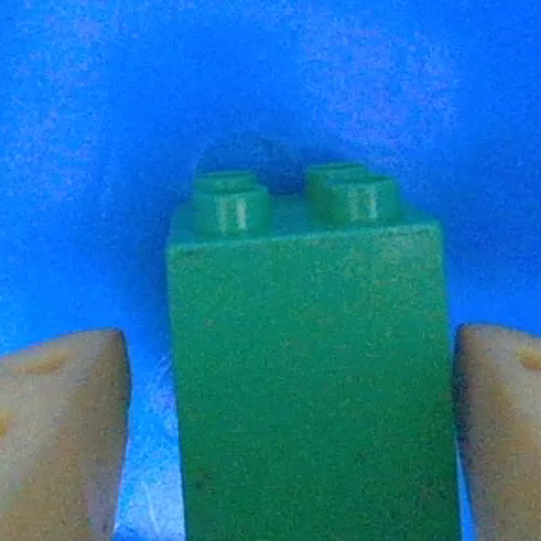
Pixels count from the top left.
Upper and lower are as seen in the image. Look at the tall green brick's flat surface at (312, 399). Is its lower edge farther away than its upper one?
Yes

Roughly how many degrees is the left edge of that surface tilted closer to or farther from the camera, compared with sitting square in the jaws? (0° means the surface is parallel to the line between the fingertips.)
Closer to the camera by 4°

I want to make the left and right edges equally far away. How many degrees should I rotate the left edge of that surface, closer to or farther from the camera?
Turn it farther from the camera by 6°

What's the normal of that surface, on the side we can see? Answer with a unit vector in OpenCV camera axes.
(0.04, 0.23, -0.97)

